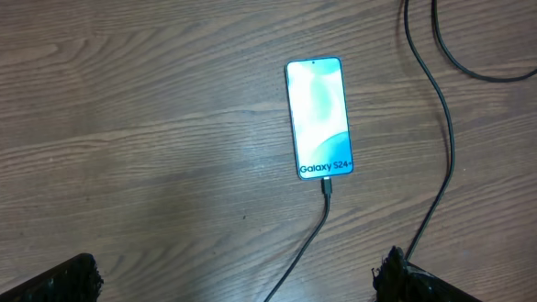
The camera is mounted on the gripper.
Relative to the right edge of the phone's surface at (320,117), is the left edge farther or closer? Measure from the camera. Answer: closer
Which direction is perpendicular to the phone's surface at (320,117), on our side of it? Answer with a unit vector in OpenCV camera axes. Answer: x=0.12, y=-0.04, z=-0.99
